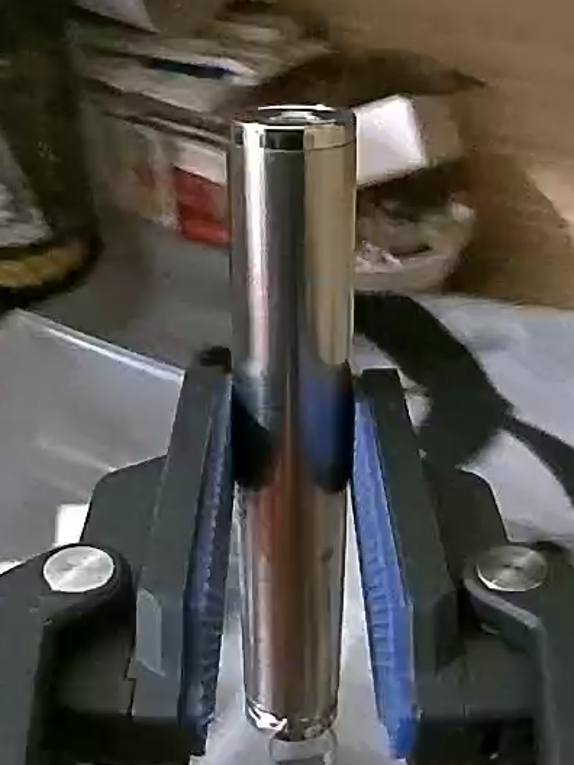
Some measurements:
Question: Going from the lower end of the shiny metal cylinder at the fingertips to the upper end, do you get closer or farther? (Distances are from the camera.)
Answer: closer

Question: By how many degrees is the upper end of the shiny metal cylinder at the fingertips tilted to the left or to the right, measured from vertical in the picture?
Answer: 1 degree right

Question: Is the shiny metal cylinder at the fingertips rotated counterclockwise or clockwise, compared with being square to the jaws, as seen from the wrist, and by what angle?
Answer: 0 degrees

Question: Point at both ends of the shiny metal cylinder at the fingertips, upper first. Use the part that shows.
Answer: (298, 106) and (292, 739)

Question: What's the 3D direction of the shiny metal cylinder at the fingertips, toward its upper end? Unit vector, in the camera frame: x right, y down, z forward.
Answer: x=0.01, y=-0.92, z=-0.38

